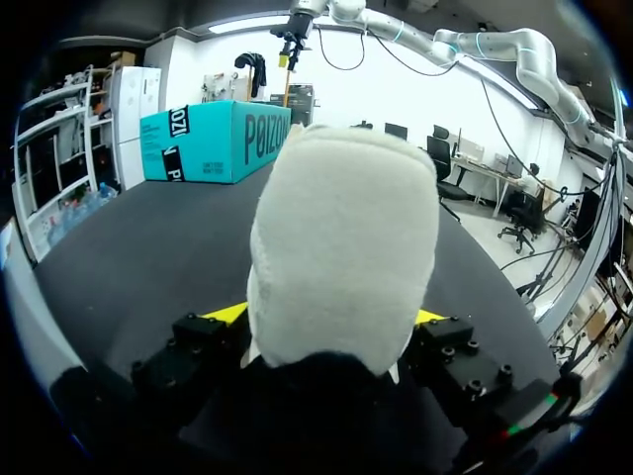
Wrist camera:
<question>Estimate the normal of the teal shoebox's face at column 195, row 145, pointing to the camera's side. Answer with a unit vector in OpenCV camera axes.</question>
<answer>[-0.11, 0.54, -0.84]</answer>
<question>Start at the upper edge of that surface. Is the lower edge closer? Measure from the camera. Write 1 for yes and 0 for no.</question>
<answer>0</answer>
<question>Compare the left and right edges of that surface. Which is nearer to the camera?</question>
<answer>Right.</answer>
